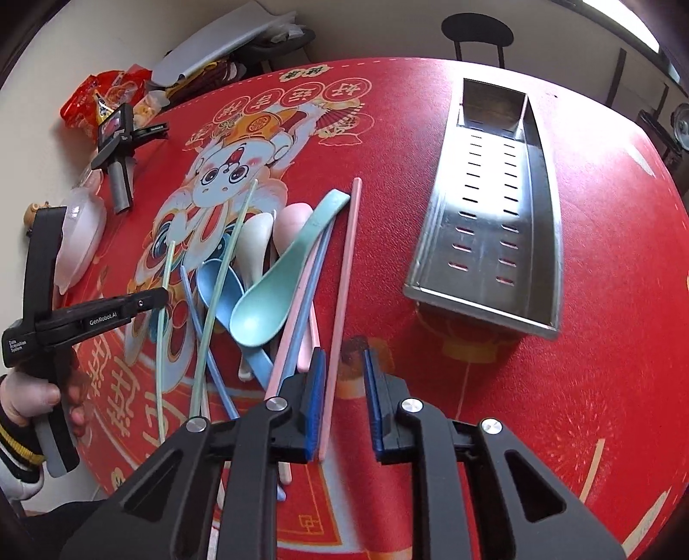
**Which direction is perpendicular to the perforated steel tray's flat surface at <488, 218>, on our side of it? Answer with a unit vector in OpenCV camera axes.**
(-0.20, -0.38, -0.90)

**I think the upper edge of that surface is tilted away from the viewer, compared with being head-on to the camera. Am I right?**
yep

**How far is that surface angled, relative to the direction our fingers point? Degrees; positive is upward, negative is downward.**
36

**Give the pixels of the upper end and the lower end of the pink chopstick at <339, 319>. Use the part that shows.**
<358, 177> and <320, 461>

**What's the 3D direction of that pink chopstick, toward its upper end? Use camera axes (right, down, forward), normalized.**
(0.12, -0.93, 0.36)

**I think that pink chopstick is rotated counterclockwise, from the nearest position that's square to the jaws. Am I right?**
nope

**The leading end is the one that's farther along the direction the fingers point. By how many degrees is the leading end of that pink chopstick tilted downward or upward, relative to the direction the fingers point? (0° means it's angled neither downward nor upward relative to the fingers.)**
56° upward

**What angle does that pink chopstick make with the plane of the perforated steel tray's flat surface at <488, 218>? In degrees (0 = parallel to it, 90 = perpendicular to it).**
0°

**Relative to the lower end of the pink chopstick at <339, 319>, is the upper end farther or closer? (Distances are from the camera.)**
farther

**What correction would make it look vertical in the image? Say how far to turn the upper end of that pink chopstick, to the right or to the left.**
turn it 8° to the left

